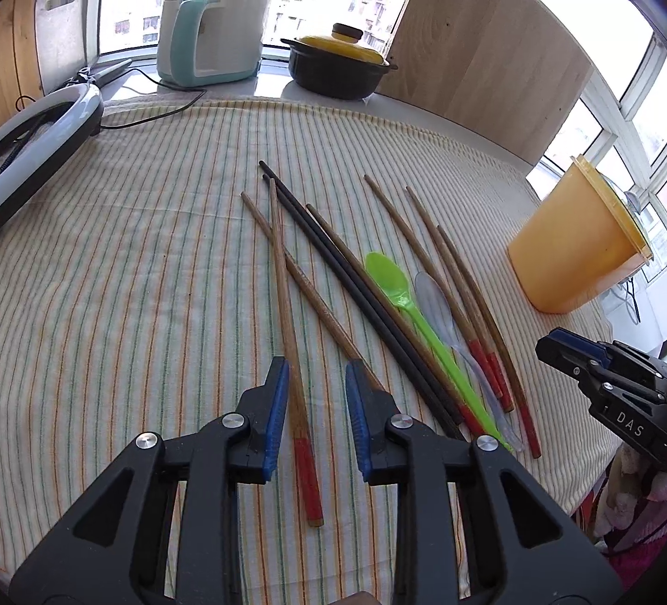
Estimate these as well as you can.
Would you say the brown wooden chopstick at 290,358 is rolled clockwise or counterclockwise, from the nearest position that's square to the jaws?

counterclockwise

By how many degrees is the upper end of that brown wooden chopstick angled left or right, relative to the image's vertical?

7° left

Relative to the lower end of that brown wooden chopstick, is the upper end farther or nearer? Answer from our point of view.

farther

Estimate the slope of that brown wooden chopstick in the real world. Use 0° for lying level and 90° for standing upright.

1°

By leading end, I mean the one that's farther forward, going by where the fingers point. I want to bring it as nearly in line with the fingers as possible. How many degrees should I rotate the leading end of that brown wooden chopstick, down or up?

turn it 47° down

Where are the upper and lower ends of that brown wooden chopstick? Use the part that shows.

273,187 and 316,526

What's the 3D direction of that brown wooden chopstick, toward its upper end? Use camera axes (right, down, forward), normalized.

[-0.18, -0.89, 0.43]

